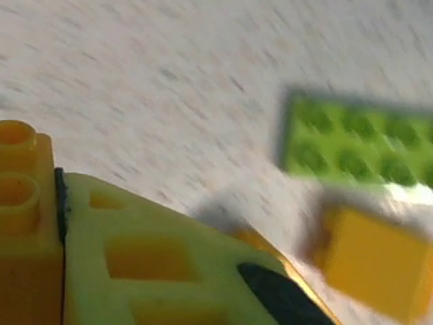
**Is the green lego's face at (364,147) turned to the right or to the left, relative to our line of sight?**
right

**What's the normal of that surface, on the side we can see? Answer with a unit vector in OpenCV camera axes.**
x=0.25, y=0.16, z=-0.95

